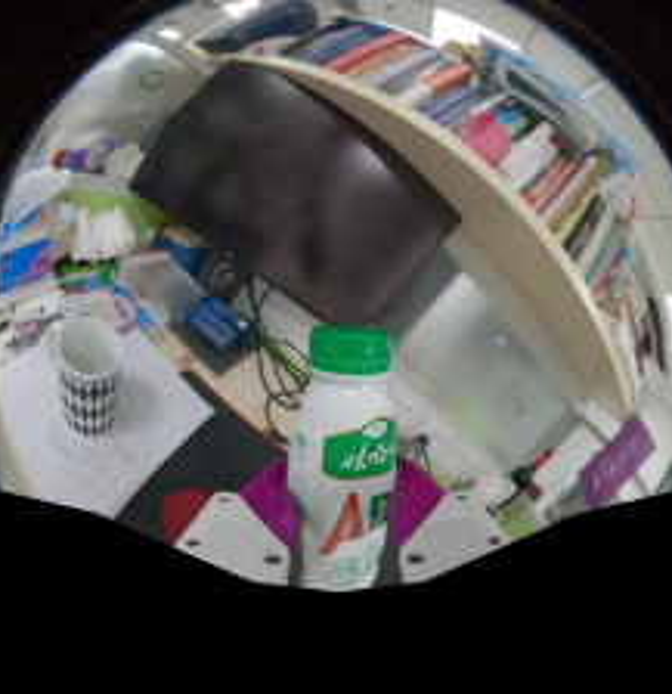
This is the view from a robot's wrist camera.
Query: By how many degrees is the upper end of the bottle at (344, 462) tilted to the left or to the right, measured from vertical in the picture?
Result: to the right by 2°
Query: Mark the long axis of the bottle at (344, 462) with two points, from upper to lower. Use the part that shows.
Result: (349, 327) and (338, 589)
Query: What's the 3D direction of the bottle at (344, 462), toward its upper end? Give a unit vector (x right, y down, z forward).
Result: [0.03, -1.00, 0.03]
